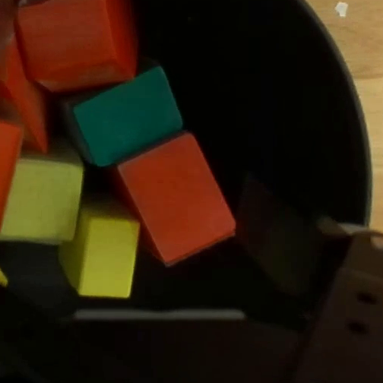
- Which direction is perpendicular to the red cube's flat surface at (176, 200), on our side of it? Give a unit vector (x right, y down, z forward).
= [0.34, 0.22, -0.91]
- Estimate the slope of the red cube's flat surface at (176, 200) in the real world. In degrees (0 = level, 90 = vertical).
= 3 degrees
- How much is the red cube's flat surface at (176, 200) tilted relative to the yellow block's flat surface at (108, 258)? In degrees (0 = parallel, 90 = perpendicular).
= 6 degrees
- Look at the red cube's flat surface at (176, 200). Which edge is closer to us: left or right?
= left
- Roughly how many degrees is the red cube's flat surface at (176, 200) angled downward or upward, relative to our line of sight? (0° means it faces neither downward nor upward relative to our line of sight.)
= 14 degrees down
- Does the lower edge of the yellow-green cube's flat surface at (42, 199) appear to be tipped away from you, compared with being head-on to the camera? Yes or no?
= yes
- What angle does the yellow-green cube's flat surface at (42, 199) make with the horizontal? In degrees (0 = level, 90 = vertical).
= 4 degrees
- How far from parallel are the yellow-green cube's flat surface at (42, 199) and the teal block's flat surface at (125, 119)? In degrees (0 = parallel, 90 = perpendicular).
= 3 degrees
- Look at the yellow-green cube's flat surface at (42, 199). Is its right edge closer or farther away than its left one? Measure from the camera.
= farther away
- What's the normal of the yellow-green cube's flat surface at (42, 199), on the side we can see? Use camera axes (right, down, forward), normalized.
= [0.42, 0.29, -0.86]
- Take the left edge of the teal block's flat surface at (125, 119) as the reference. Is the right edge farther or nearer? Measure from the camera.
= farther
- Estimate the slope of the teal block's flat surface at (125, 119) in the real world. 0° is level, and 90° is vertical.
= 2 degrees
